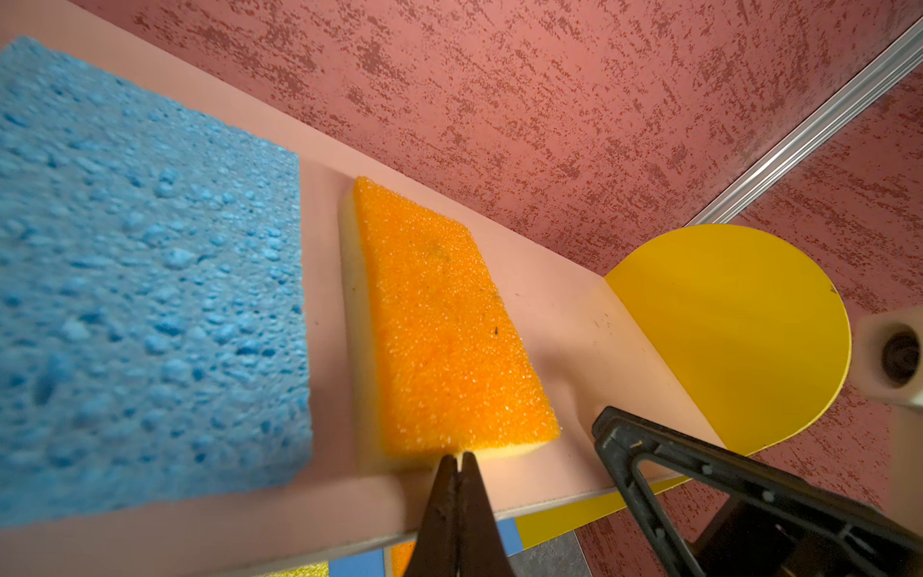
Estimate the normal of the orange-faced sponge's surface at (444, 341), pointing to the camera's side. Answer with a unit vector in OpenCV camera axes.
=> x=0.59, y=-0.63, z=-0.50
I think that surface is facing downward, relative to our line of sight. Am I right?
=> No
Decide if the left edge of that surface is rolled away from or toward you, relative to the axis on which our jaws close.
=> Toward me
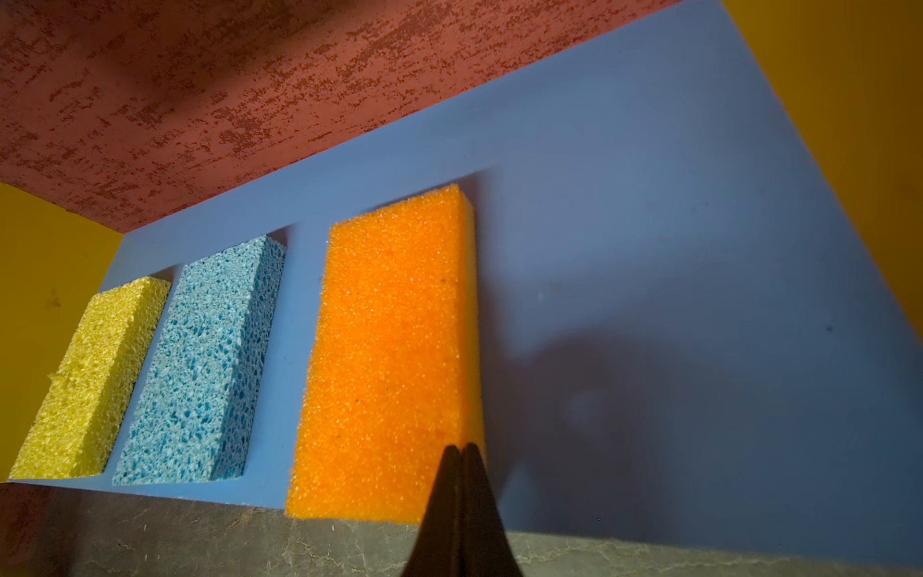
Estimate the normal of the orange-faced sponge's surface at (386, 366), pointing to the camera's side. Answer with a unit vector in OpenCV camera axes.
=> x=-0.39, y=-0.38, z=-0.84
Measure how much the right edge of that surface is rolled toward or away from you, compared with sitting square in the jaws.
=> Toward me by 24°
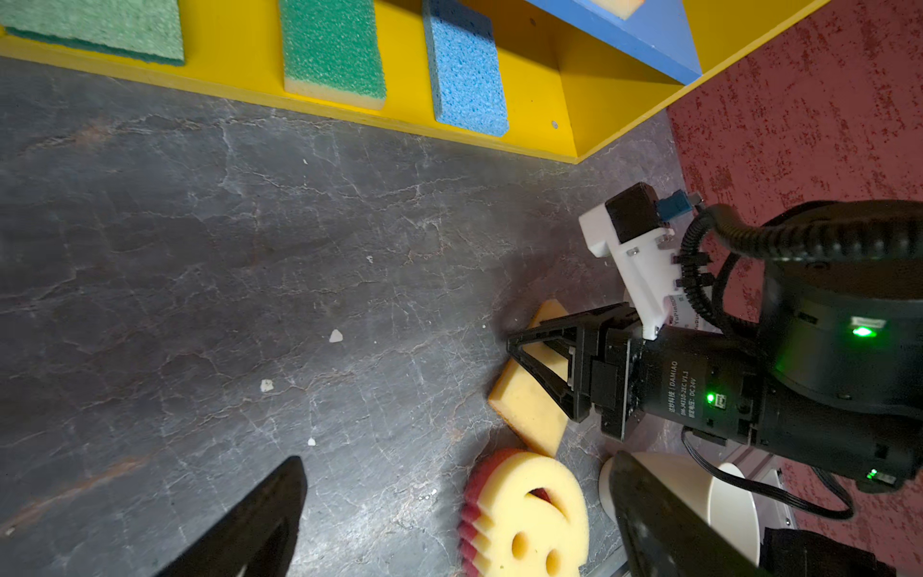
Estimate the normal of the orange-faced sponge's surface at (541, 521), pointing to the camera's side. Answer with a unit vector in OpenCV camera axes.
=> x=0.48, y=-0.13, z=-0.87
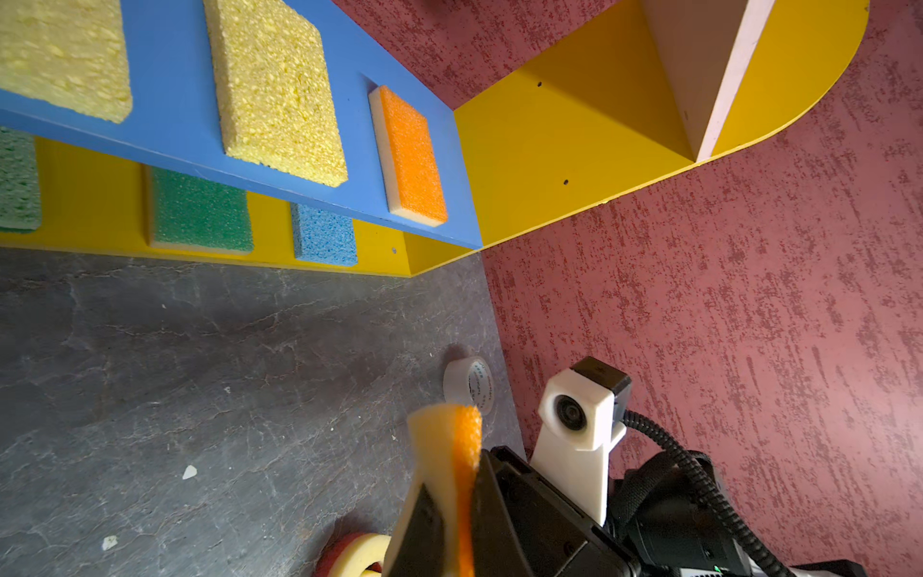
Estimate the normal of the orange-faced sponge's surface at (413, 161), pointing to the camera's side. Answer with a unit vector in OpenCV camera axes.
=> x=0.82, y=-0.26, z=-0.51
